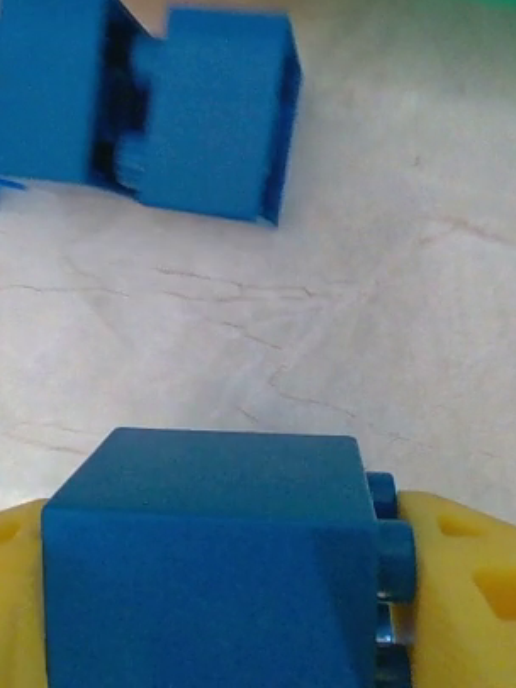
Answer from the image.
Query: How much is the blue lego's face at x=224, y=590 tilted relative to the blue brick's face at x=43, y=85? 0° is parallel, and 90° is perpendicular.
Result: 6 degrees
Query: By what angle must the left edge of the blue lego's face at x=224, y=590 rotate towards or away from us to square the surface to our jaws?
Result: turn it 4 degrees towards us
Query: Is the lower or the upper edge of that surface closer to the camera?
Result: upper
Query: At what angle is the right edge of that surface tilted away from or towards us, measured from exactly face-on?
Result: 5 degrees towards
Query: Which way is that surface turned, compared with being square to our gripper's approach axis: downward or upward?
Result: up
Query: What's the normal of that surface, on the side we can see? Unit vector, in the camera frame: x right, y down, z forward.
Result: x=-0.03, y=0.15, z=-0.99
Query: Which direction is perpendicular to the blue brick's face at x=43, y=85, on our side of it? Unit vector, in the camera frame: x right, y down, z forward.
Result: x=-0.12, y=0.12, z=-0.99
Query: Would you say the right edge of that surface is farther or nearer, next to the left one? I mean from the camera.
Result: nearer
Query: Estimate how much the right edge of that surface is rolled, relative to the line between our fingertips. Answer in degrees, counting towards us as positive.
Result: 10
